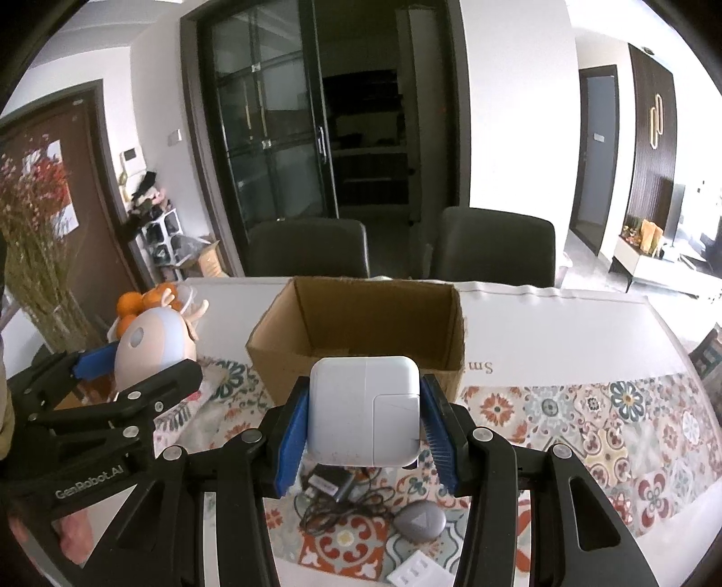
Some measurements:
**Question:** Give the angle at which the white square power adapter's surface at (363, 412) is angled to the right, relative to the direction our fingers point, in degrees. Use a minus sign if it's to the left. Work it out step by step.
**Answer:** Normal (right, down, forward): [-0.13, -0.46, -0.88]
Fingers: [0.01, -0.19, 0.98]
Result: -9

